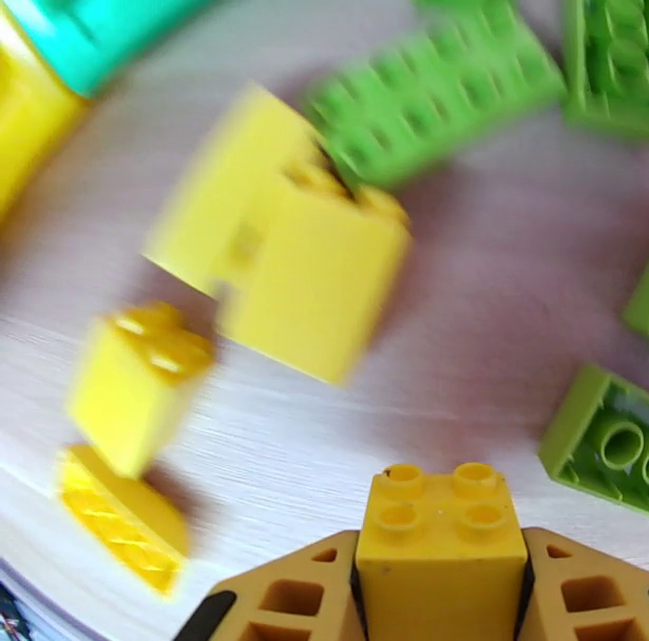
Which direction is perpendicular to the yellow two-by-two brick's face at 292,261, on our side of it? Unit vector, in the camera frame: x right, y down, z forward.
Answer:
x=-0.24, y=0.13, z=-0.96
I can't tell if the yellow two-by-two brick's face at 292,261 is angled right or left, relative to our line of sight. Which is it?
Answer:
Left
